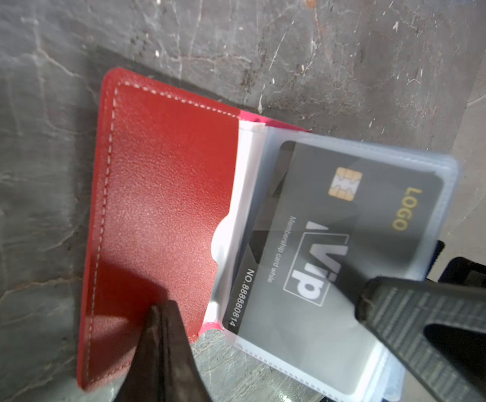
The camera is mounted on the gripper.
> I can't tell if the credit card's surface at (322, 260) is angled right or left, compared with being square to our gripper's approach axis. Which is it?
left
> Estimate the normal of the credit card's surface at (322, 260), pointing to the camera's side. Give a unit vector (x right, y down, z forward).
[-0.13, 0.06, -0.99]
